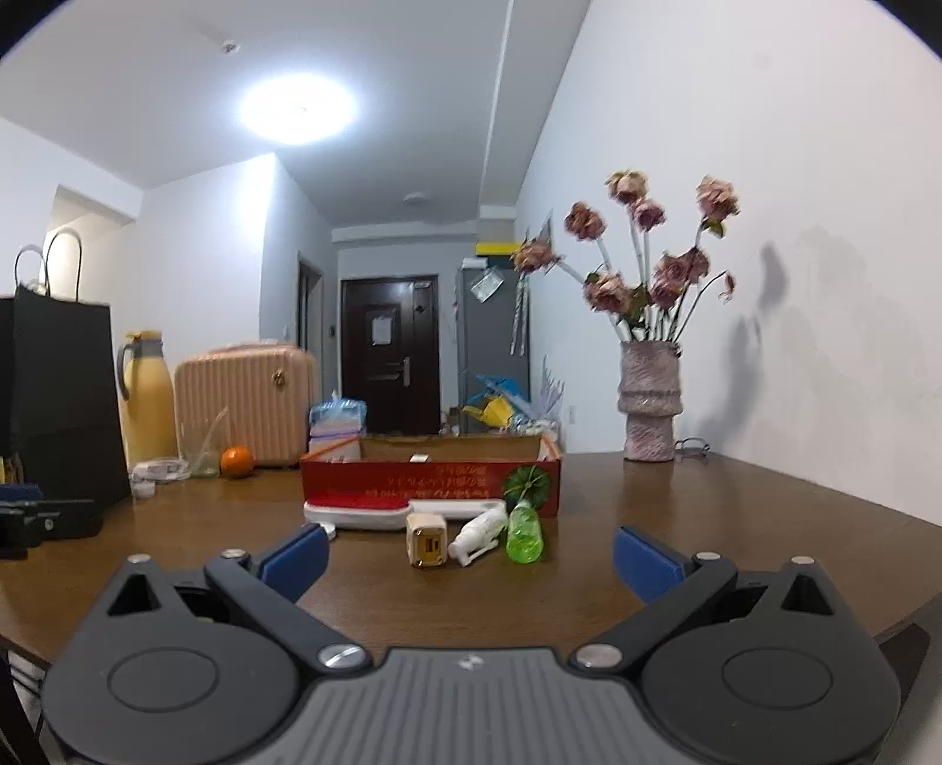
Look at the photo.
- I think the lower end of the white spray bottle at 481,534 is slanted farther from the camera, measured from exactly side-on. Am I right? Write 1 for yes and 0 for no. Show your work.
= Ends: lower 454,561; upper 508,506
Axis, upper to lower (right, down, forward): x=-0.47, y=0.18, z=-0.87
Result: 0
